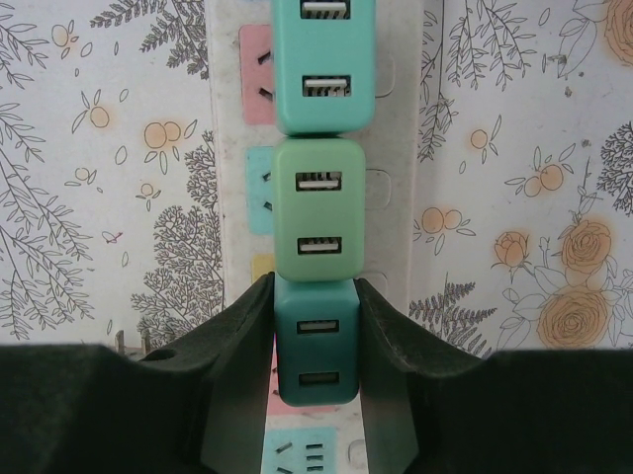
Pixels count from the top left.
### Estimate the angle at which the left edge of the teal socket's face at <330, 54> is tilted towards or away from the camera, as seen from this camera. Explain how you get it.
Normal (right, down, forward): [0.10, 0.24, -0.97]
Result: Towards the camera by 8 deg.

